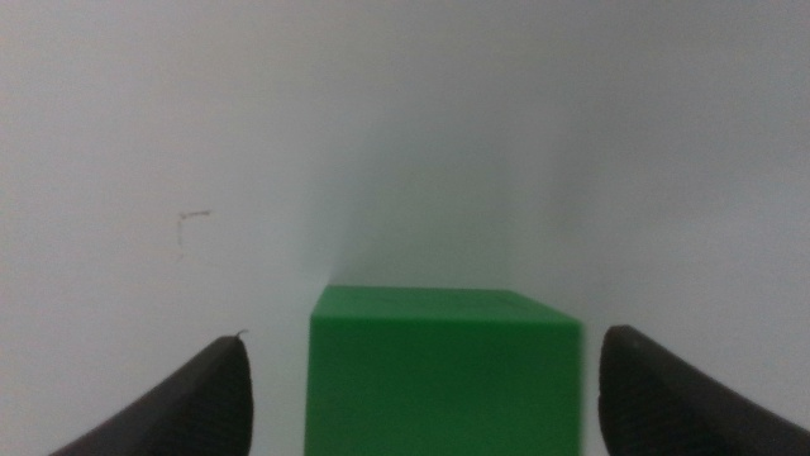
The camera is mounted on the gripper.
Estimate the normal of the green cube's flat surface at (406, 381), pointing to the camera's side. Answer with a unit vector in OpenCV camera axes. x=0.08, y=-0.03, z=-1.00
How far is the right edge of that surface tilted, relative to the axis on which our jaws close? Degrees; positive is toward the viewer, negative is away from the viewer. -5
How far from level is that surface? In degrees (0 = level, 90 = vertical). 1 degree
